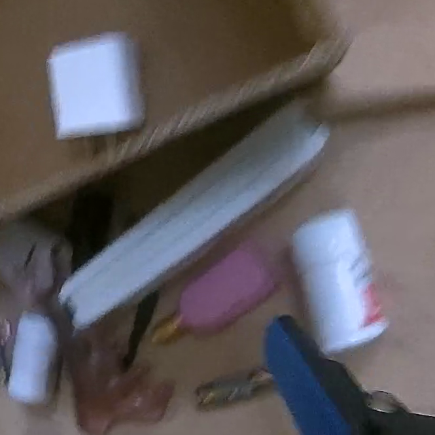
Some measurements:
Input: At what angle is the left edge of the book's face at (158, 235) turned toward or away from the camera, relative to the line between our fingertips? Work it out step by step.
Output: Normal (right, down, forward): [-0.25, 0.07, -0.97]
Line between the fingertips: [0.98, 0.00, 0.22]
Result: Away by 27°.
